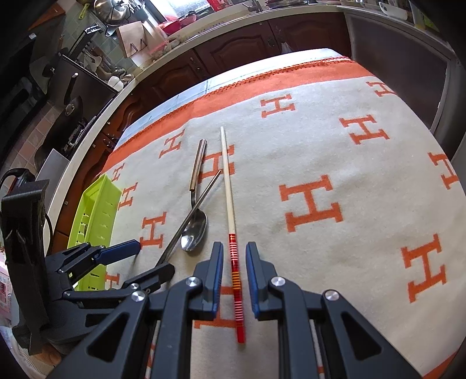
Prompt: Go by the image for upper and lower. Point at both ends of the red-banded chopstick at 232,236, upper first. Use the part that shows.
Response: 223,126 and 242,344

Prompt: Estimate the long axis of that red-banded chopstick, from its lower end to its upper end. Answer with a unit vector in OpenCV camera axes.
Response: [-0.08, -0.81, 0.58]

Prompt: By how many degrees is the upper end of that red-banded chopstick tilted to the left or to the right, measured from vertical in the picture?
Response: 5° left

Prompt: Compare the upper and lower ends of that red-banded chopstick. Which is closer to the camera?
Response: lower

